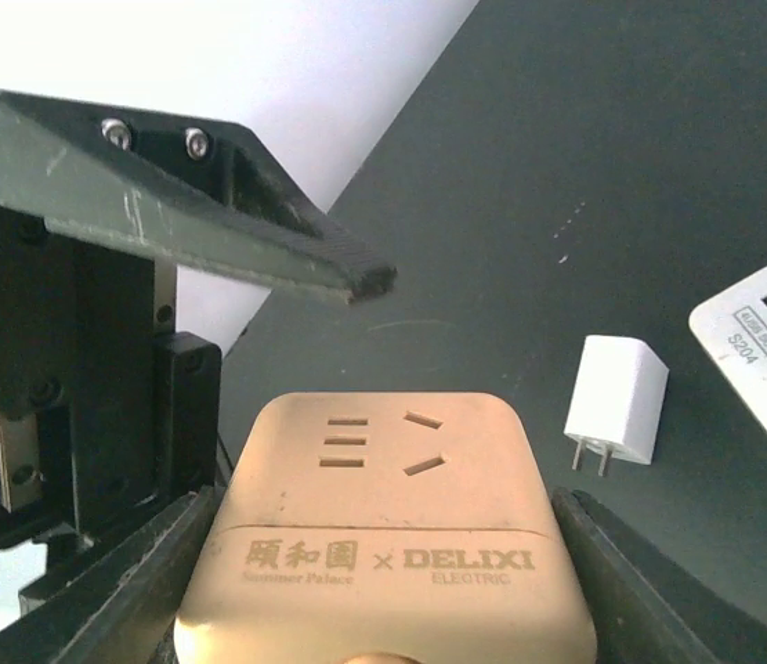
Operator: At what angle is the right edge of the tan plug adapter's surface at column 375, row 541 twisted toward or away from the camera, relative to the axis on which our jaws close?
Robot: 0°
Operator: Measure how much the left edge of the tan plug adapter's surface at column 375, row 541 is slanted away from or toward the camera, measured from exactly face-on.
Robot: Away from the camera by 1°
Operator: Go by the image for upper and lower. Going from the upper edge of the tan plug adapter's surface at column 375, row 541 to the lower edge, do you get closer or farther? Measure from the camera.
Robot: Closer
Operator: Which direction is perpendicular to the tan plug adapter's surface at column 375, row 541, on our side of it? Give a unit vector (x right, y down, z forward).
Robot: (-0.01, -0.88, -0.48)
